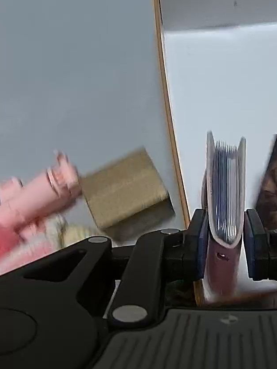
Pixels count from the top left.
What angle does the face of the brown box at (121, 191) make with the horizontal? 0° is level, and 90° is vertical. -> 2°.
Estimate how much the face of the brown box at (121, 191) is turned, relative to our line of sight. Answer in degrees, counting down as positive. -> -18
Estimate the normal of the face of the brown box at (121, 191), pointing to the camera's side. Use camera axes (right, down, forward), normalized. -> (-0.16, -0.32, -0.93)
